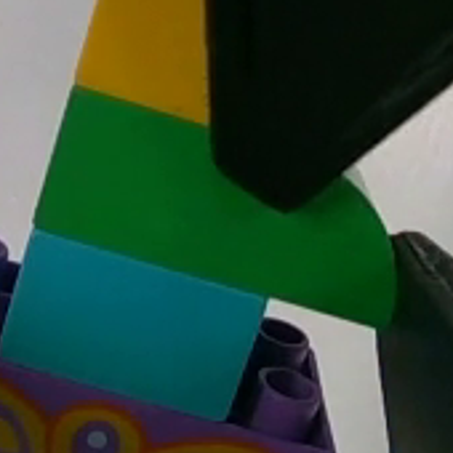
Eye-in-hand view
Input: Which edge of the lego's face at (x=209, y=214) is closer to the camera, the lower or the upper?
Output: The upper edge
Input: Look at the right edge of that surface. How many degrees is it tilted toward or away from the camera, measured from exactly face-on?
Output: 0°
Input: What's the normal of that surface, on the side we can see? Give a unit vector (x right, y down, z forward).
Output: [0.02, 0.36, -0.93]
